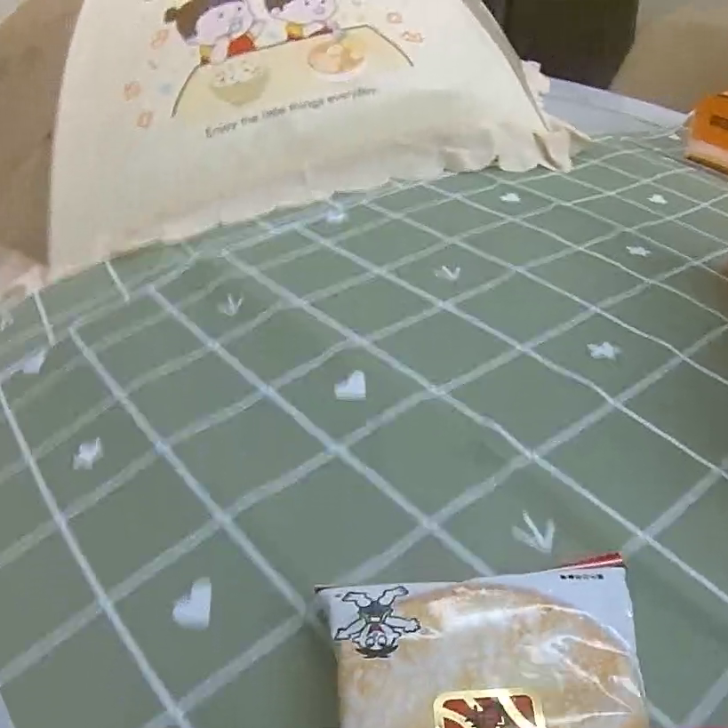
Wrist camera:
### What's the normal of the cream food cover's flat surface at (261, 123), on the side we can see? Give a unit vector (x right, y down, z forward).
(0.23, -0.04, -0.97)

